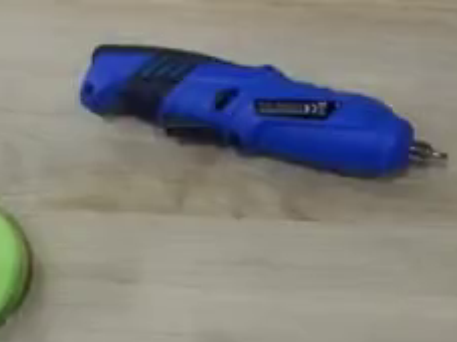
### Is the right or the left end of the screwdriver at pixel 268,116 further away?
left

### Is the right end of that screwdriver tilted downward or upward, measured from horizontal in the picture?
down

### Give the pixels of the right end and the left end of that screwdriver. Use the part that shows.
445,160 and 84,69

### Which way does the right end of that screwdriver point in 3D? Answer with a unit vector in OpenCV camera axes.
x=0.95, y=0.23, z=-0.19

